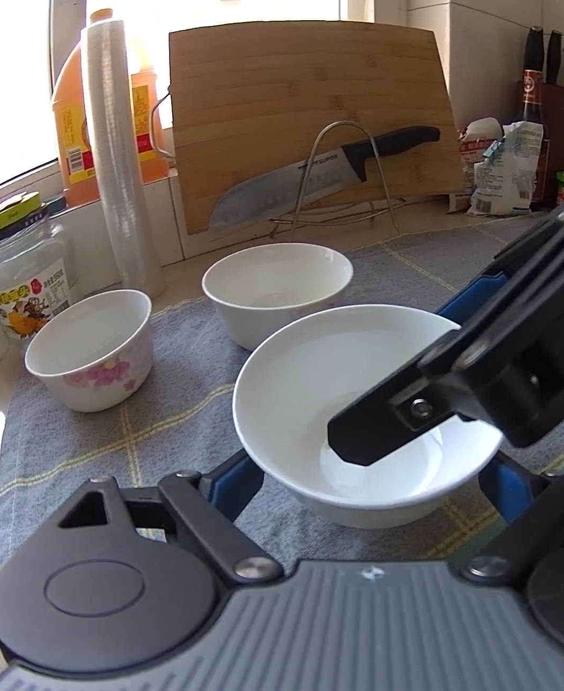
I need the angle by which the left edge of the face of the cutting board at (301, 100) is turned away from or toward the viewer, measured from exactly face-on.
Toward the viewer by 16 deg
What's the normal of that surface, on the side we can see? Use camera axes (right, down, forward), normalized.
x=0.22, y=0.18, z=-0.96
